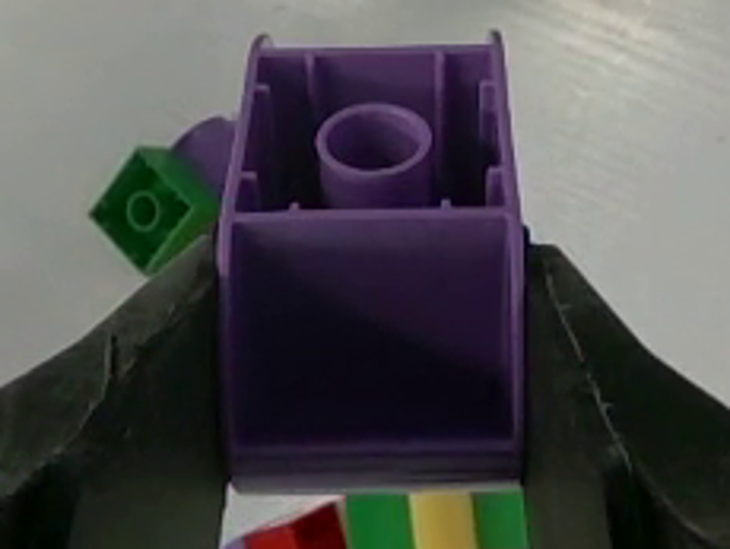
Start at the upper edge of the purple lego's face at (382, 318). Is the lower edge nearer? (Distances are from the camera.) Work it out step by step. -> Normal (right, down, forward): [-0.03, 0.24, -0.97]
Result: no
